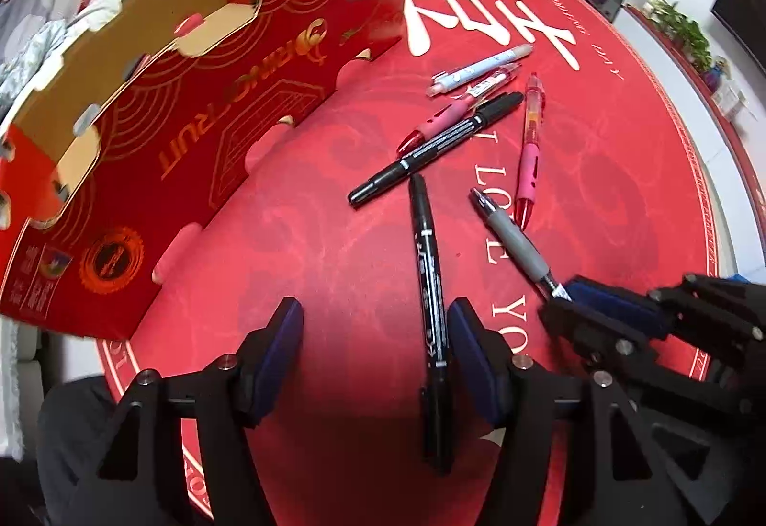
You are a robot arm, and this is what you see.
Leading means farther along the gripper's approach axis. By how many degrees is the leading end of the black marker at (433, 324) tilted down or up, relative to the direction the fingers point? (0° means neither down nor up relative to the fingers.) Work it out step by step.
Ends: upper (418, 173); lower (438, 474)
Axis, lower to upper (right, down, forward): [-0.05, -0.97, 0.24]
Fingers: [-0.03, -0.37, 0.93]
Result: Up by 54°

